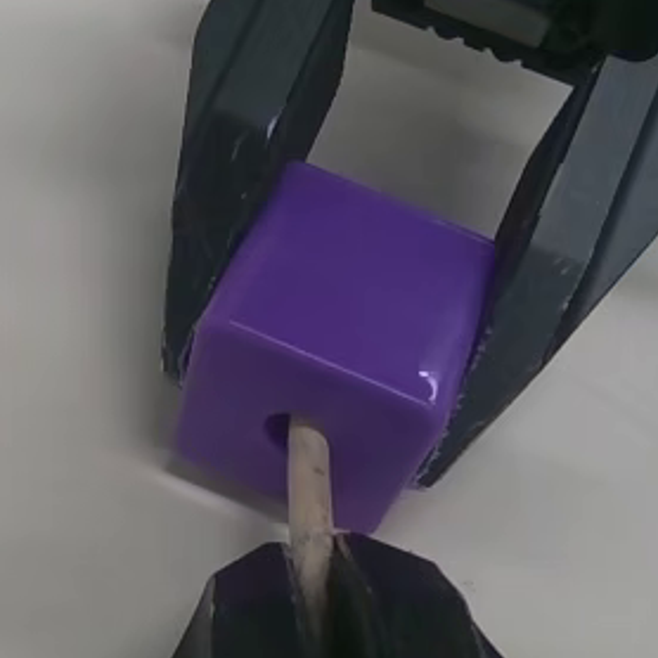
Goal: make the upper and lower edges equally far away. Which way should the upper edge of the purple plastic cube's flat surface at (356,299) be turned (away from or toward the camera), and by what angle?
Turn it 42° toward the camera
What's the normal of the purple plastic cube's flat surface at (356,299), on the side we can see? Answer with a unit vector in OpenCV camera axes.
[0.21, -0.63, -0.75]
